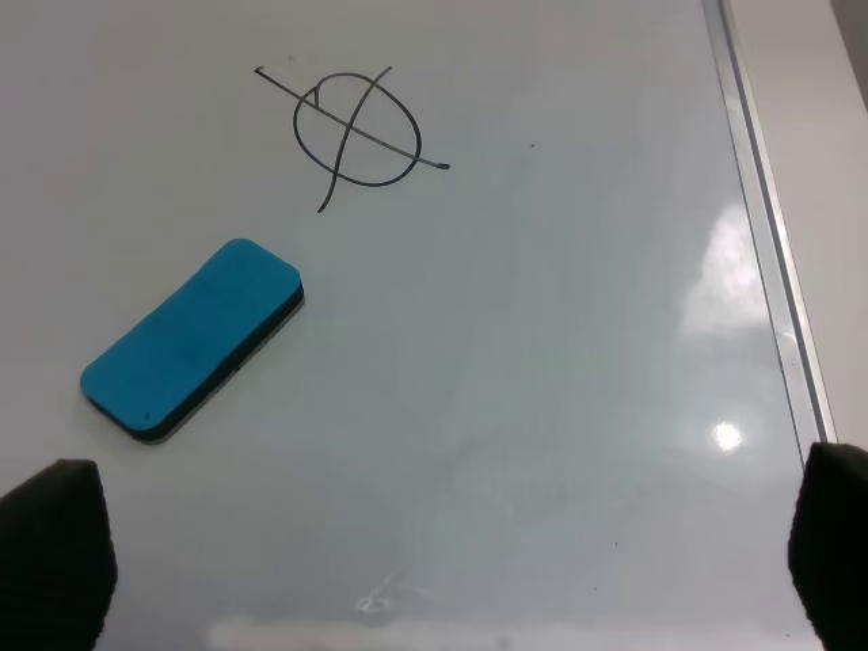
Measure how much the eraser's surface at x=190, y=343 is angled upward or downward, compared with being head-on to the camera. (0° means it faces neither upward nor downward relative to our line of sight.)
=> Up by 34 deg
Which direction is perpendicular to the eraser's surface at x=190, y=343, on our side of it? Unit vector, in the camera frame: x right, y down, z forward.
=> x=-0.02, y=-0.56, z=-0.83
